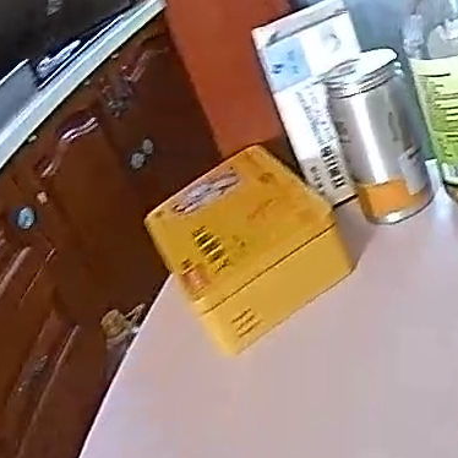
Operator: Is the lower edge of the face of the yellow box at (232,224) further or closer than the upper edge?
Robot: Closer.
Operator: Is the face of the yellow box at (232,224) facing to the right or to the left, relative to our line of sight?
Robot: To the left.
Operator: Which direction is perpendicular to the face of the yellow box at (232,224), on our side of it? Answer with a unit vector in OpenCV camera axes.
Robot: x=-0.43, y=-0.79, z=-0.43
